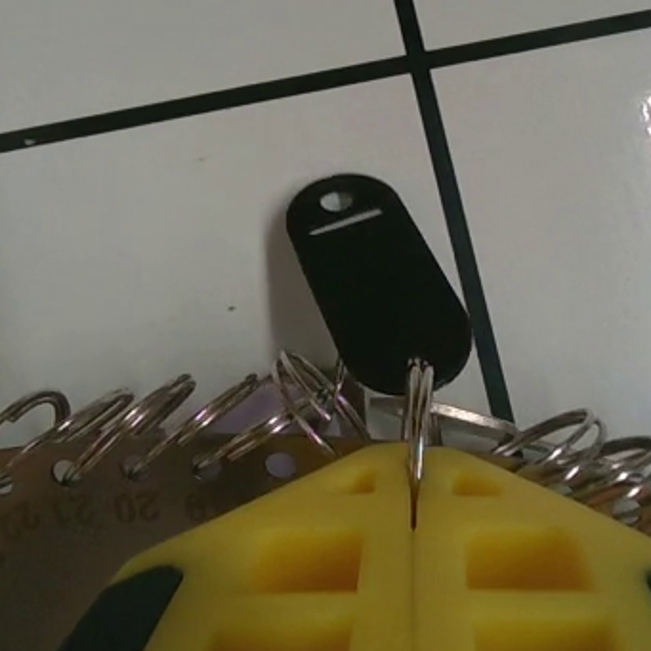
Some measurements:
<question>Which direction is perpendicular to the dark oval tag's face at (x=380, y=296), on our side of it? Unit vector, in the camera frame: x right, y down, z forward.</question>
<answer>[-0.14, -0.42, -0.89]</answer>
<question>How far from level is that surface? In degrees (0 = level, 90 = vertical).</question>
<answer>25°</answer>
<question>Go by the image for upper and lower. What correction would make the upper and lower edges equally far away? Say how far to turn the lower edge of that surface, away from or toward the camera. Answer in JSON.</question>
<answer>{"turn": "away", "degrees": 27}</answer>
